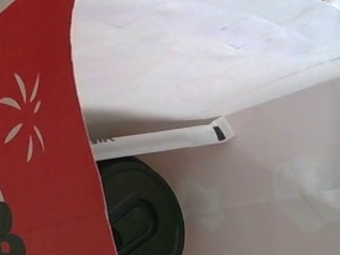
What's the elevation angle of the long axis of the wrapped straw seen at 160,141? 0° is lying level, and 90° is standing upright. 30°
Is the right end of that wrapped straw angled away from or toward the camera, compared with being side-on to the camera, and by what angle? away from the camera by 21°
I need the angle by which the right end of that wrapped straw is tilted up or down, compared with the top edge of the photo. up by 9°
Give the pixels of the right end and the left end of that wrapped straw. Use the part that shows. 232,130 and 92,152
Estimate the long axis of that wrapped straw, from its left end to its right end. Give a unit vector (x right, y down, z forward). [0.92, -0.14, 0.37]
